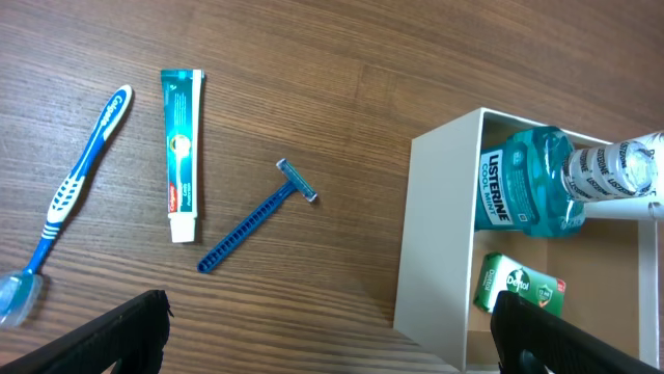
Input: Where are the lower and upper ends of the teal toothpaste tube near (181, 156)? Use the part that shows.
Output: (182, 242) and (181, 67)
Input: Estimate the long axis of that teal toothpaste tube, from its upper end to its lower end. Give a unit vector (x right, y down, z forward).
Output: [0.09, 0.98, -0.19]
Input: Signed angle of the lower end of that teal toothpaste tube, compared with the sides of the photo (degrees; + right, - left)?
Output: 0
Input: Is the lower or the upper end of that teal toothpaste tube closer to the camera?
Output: Lower
